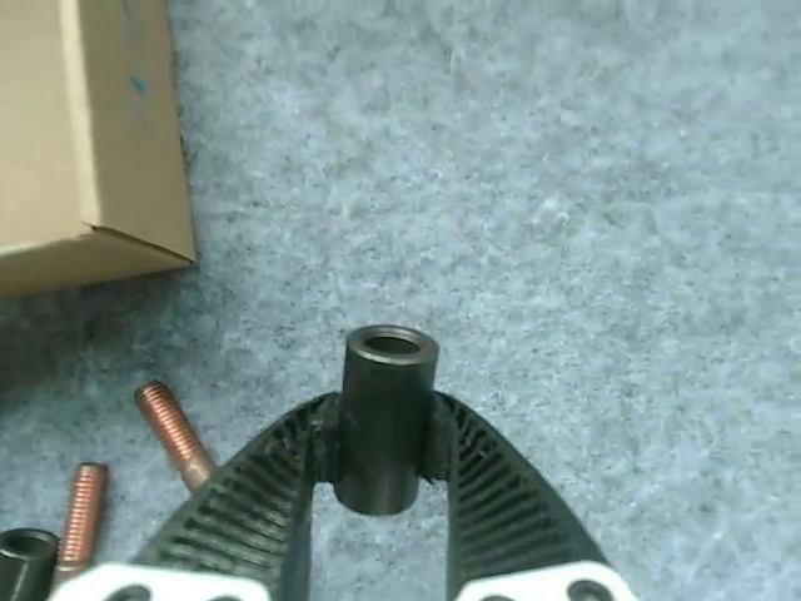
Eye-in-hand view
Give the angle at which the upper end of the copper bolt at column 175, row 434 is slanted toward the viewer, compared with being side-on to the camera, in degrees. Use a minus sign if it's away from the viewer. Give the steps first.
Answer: Ends: upper column 145, row 385; lower column 205, row 483
Axis, lower to upper (right, down, forward): (-0.57, -0.81, 0.15)
Result: -10
